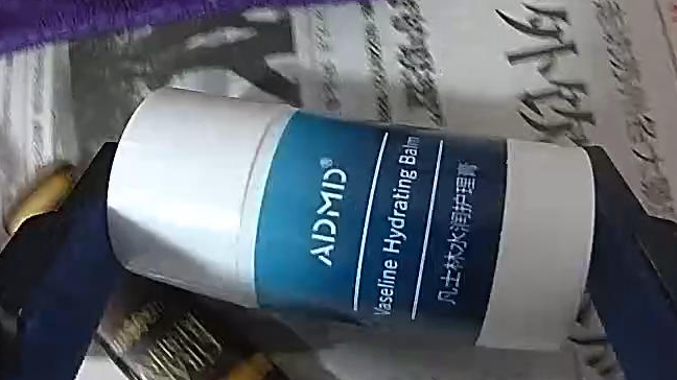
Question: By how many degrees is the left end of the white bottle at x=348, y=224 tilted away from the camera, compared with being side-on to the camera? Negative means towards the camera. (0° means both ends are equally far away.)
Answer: 6

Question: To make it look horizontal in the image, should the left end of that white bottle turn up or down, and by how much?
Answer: Turn it down by 12°.

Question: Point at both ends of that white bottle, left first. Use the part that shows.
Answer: x=113, y=162 and x=588, y=264

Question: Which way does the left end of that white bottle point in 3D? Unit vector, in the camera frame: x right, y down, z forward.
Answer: (-0.97, -0.21, 0.11)

